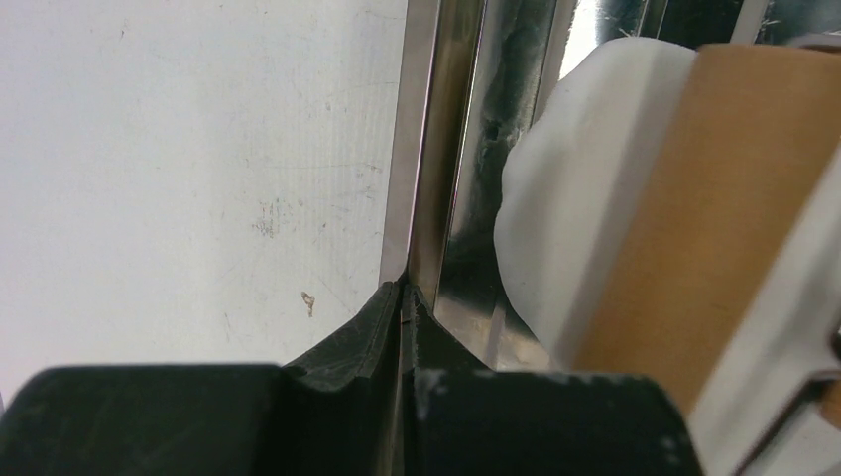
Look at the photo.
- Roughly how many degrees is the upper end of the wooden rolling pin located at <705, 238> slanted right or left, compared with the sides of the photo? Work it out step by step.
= Ends: upper <802, 48>; lower <626, 395>
Result: Right by 27°
